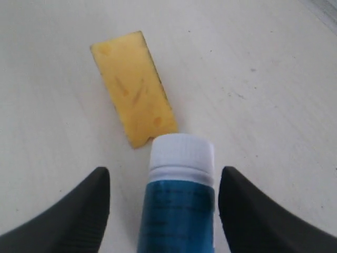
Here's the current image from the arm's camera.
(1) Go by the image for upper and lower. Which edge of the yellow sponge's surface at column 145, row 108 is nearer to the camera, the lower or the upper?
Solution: the upper edge
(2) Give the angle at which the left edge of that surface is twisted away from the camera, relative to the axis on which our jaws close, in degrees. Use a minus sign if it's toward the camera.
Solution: -10
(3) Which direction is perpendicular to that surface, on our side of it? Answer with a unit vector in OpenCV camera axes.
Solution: [0.19, 0.28, -0.94]
